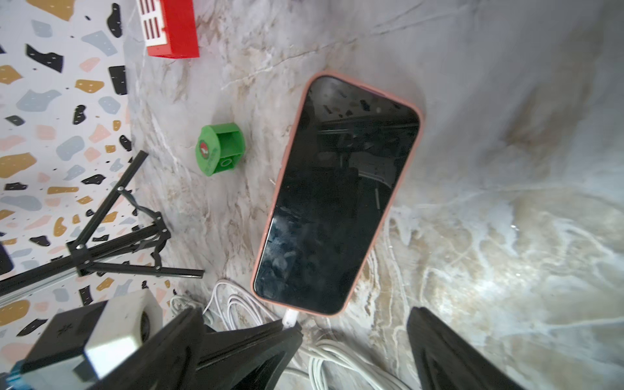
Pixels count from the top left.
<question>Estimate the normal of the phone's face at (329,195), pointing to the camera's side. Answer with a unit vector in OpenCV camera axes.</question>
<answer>x=0.00, y=0.31, z=-0.95</answer>
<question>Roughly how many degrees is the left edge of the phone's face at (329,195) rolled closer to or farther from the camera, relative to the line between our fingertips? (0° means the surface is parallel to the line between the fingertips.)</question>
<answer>1° farther from the camera.</answer>
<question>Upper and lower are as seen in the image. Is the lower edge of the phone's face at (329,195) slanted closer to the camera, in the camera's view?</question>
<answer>No.</answer>
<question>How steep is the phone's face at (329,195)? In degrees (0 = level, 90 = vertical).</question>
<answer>37°.</answer>
